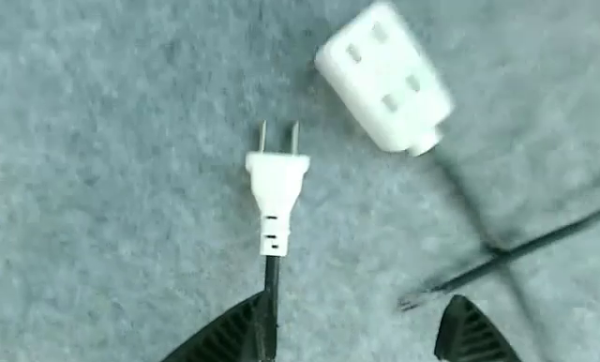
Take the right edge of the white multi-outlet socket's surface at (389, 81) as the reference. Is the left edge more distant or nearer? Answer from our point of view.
nearer
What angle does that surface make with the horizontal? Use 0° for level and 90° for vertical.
2°
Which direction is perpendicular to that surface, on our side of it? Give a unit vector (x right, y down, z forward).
(0.12, 0.09, -0.99)
